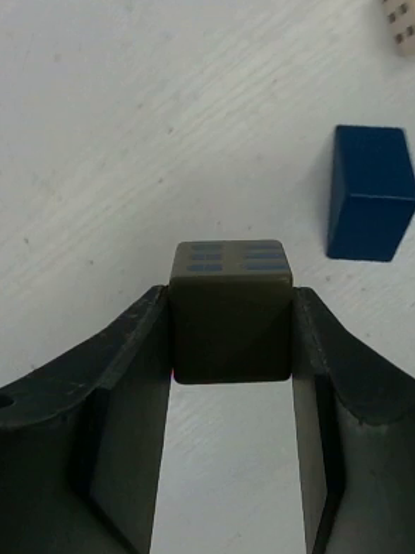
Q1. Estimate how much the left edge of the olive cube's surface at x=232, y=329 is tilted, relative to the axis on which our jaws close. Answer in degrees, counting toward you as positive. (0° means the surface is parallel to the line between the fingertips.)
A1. 2

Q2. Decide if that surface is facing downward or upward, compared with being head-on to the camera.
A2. Downward

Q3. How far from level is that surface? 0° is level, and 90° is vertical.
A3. 9 deg

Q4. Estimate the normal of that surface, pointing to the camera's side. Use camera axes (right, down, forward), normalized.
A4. (-0.03, 0.35, -0.94)

